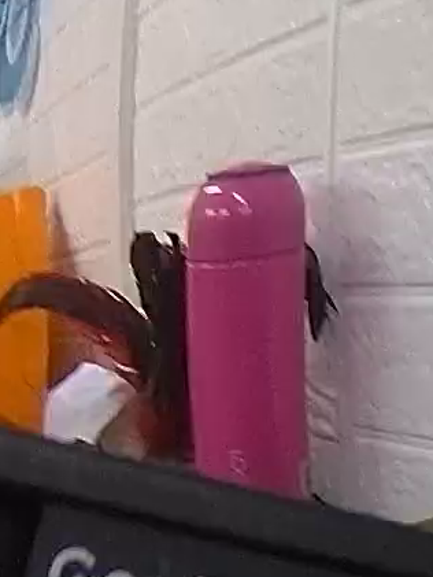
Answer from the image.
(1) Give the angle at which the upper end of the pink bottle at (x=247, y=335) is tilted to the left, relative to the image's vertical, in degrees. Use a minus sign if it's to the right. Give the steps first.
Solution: Ends: upper (x=252, y=163); lower (x=254, y=507)
Result: 0
